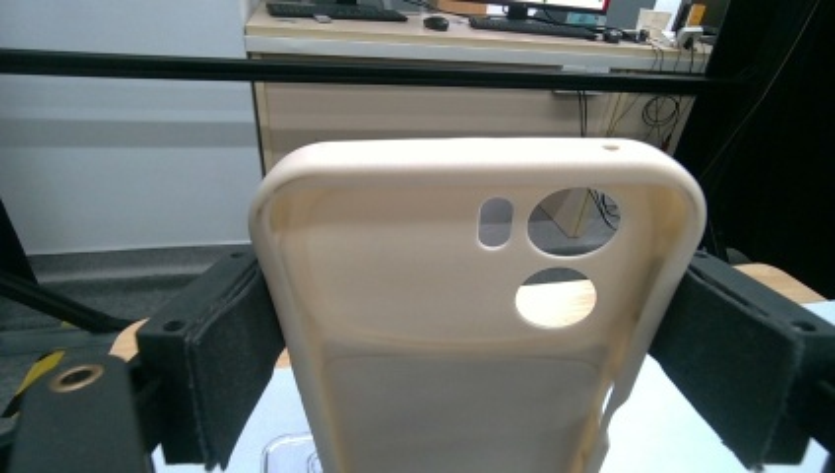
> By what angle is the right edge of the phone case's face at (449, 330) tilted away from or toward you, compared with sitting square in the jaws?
1 degree away from me
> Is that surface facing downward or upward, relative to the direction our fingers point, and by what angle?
10 degrees downward
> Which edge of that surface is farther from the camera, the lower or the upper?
the lower edge
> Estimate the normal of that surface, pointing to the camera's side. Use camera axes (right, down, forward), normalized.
(0.02, 0.46, -0.89)
